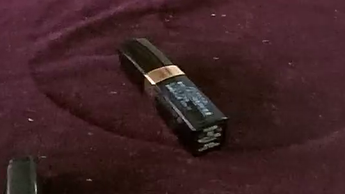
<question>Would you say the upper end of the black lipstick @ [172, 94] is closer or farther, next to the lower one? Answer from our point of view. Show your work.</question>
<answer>Ends: upper [125, 41]; lower [217, 149]
Axis, lower to upper (right, down, forward): [-0.48, -0.57, 0.67]
Result: Farther</answer>
